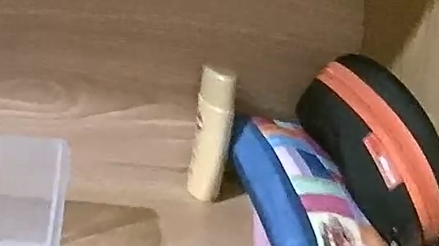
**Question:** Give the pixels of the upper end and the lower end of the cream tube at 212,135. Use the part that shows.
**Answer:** 220,68 and 201,201

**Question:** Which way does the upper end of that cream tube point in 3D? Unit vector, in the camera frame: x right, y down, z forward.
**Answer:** [0.17, -0.92, -0.36]

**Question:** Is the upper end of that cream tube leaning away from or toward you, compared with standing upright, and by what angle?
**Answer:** Toward me by 1°

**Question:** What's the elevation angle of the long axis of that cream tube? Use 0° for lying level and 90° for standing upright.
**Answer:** 89°

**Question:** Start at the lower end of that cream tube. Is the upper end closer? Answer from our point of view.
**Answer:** Yes

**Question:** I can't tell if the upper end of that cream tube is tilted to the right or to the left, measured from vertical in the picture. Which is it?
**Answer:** To the right

